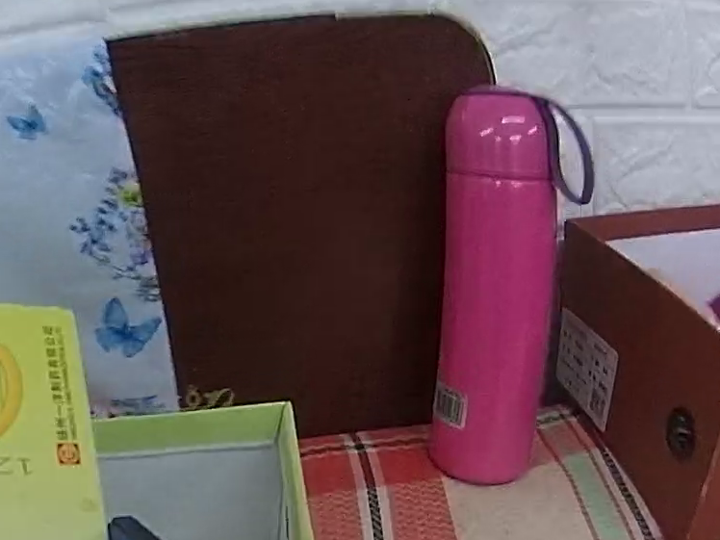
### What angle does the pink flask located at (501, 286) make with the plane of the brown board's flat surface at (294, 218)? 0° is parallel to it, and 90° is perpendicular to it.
10 deg

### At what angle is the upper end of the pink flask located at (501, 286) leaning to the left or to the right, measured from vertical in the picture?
To the right by 3 deg

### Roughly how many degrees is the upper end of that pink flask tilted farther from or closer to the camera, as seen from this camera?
Closer to the camera by 10 deg

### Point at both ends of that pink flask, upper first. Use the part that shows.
(498, 87) and (476, 484)

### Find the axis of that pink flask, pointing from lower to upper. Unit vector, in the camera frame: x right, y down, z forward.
x=0.03, y=-0.99, z=-0.16

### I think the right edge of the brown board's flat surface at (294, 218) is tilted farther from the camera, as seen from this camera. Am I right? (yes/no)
Yes

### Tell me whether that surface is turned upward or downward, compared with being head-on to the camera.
Downward

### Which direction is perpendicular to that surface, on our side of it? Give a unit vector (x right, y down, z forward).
x=0.25, y=0.32, z=-0.91

